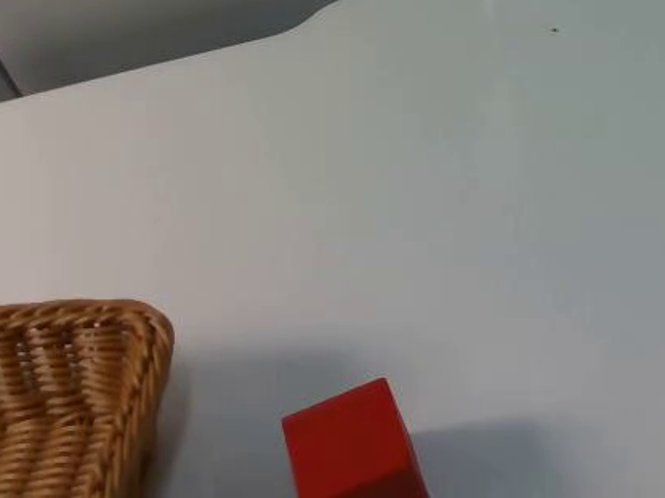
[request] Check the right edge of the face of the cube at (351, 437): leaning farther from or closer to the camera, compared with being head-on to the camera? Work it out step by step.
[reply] Normal (right, down, forward): x=-0.25, y=-0.71, z=-0.66
Result: Closer to the camera
